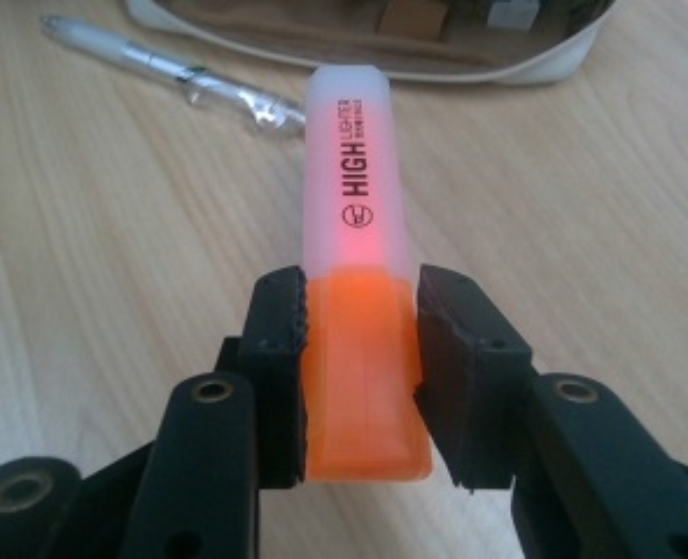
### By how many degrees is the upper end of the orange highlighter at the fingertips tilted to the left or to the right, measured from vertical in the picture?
To the left by 3 deg.

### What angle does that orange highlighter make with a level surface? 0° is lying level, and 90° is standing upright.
8 deg.

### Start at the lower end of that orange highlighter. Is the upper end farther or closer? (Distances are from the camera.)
Farther.

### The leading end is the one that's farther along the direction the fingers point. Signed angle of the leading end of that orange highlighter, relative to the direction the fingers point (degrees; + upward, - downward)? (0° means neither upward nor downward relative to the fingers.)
38

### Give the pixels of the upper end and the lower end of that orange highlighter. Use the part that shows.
<345, 64> and <367, 479>

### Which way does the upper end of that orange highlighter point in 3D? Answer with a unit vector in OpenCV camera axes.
[-0.03, -0.83, 0.56]

